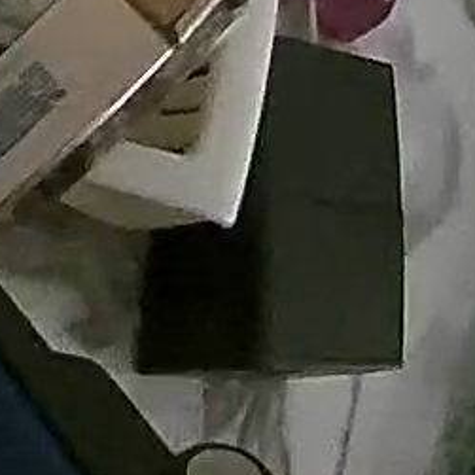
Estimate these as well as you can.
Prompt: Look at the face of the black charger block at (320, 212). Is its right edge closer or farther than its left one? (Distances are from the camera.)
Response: farther

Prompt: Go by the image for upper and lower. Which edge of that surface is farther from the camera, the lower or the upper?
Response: the upper edge

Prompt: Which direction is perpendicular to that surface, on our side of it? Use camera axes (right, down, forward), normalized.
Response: [0.71, -0.11, -0.69]

